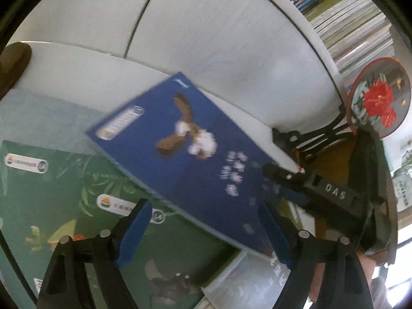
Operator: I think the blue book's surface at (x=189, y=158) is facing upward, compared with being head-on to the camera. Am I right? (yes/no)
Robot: Yes
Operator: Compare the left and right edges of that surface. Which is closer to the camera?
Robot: The left edge
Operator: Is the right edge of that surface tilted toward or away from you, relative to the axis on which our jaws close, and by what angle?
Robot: Away from me by 29 degrees
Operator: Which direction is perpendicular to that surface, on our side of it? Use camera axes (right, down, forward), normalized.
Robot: x=0.51, y=-0.47, z=-0.72
